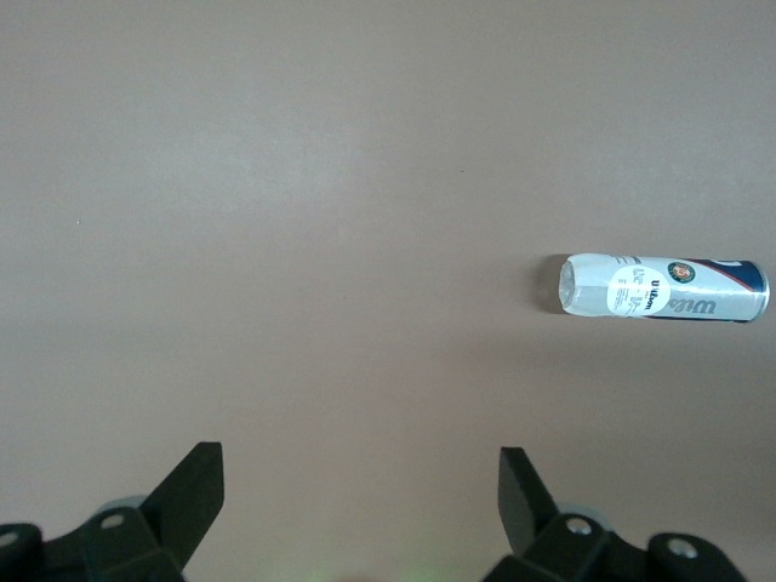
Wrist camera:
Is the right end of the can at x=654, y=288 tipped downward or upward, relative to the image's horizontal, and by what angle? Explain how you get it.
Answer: Ends: right x=769, y=294; left x=559, y=284
Result: Down by 3°
